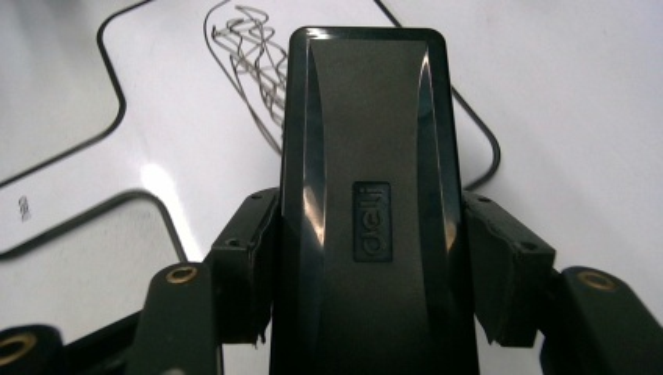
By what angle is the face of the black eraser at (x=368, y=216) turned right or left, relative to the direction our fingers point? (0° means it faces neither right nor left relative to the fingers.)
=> Left by 1°.
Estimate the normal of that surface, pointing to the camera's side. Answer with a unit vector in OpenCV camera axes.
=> x=-0.01, y=-0.21, z=-0.98
